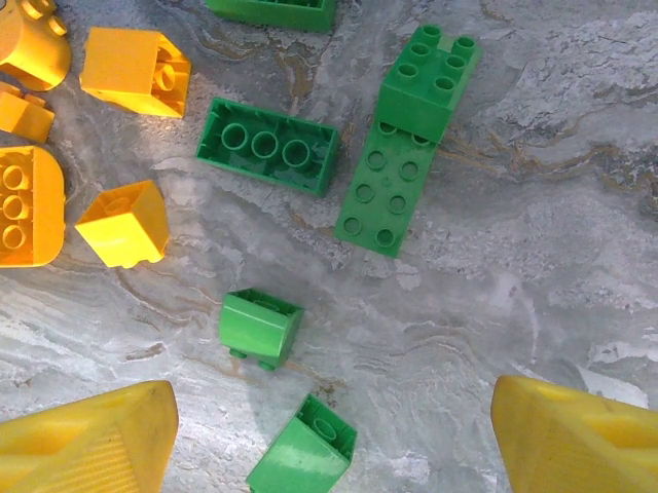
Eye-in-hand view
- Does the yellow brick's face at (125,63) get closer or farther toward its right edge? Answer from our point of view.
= Closer
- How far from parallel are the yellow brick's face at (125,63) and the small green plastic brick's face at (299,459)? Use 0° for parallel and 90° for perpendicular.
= 1°
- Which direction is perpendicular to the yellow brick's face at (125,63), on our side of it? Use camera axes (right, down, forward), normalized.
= [-0.15, -0.02, -0.99]
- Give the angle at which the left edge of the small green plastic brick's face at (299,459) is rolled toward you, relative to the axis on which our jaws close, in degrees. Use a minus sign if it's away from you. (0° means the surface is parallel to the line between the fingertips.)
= -8
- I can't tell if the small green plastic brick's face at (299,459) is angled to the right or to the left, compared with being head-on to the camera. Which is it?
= Left
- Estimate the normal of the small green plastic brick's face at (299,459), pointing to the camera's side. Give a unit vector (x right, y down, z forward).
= [-0.15, -0.03, -0.99]
